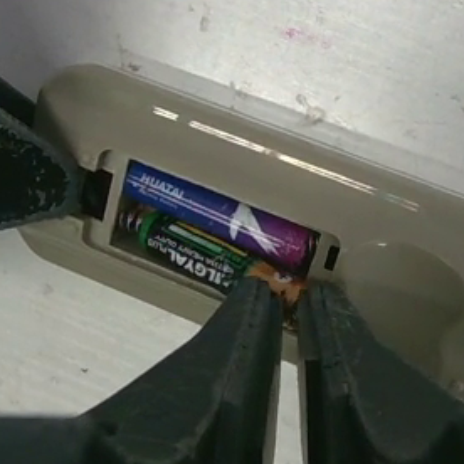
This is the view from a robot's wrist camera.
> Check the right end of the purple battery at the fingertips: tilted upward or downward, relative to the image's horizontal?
Down
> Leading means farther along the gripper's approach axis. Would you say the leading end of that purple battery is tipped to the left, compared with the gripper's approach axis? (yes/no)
Yes
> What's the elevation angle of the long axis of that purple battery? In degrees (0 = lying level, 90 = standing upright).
0°
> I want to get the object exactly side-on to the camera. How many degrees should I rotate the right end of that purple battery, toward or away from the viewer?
Turn it away from the viewer by 14°
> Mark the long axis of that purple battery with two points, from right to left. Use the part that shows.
(312,256) and (125,174)
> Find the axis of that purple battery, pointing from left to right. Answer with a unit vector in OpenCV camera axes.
x=0.89, y=0.39, z=-0.22
